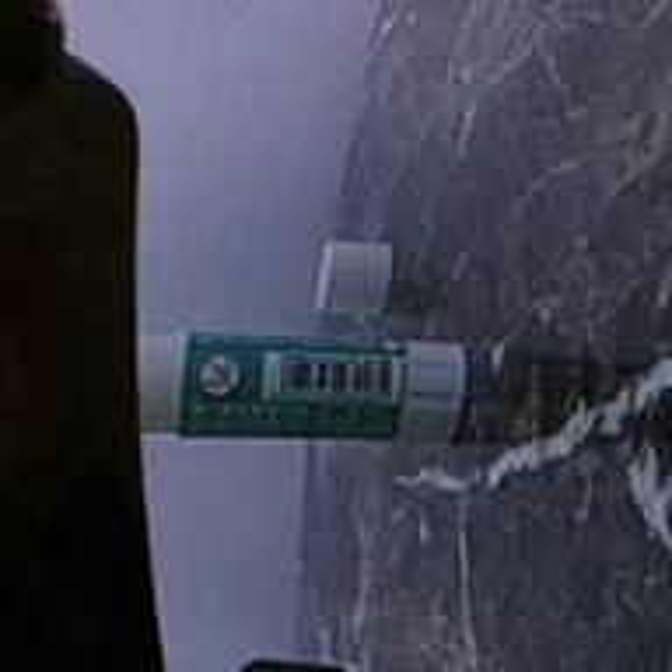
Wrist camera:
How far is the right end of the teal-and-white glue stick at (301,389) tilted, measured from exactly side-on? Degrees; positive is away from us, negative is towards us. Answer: 7
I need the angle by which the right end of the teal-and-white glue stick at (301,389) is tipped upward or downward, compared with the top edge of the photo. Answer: 3 deg down
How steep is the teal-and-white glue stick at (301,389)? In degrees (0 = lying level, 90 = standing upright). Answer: 88 deg
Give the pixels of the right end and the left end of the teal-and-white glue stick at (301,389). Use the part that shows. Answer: (465,399) and (137,384)
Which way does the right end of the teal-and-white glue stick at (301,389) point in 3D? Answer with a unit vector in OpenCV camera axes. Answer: (0.98, 0.11, 0.15)
